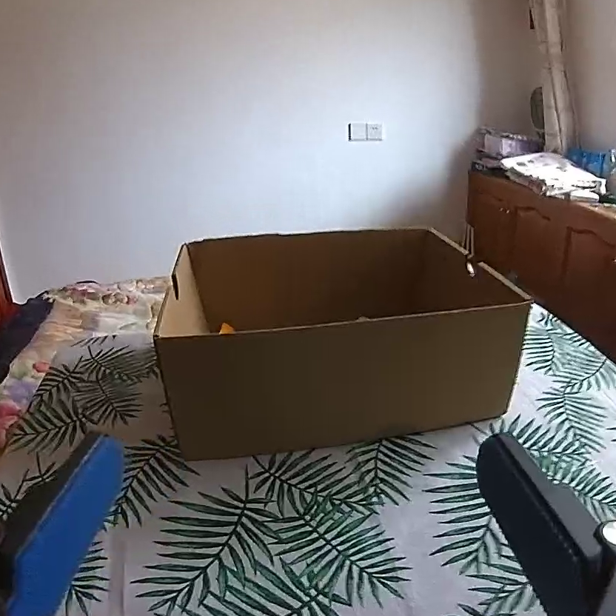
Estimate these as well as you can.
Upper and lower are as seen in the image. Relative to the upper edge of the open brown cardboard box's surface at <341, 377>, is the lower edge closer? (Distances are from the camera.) no
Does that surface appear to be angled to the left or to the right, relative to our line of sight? right
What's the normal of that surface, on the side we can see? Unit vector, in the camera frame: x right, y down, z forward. [0.17, 0.45, -0.88]
